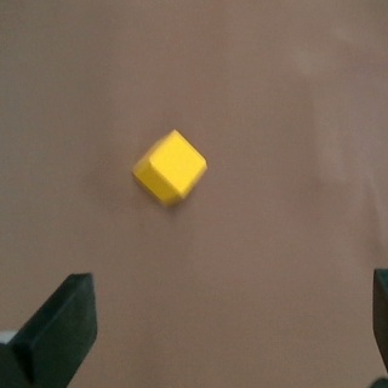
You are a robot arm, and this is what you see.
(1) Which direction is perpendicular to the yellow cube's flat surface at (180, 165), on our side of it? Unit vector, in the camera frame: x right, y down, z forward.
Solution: (0.45, -0.23, -0.86)
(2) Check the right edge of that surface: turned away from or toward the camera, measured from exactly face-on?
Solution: away from the camera
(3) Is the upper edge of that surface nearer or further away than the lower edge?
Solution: further away
